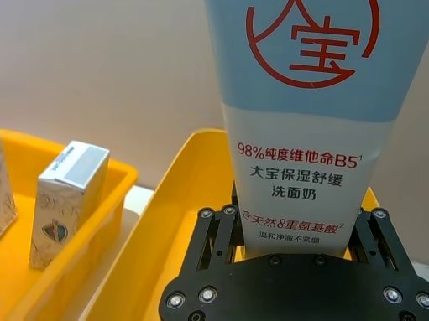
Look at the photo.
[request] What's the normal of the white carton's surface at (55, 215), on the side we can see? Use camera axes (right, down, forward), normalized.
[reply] [-0.10, 0.51, -0.86]
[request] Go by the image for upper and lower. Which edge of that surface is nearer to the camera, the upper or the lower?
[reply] the upper edge
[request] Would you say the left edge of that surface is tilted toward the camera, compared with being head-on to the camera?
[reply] nope
